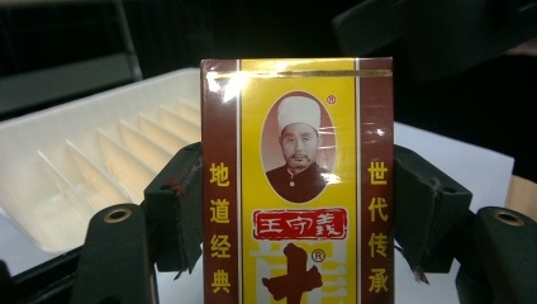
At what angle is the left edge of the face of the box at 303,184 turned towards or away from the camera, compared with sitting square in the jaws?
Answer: 0°
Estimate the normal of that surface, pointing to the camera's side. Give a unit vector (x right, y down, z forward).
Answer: [-0.01, 0.01, -1.00]
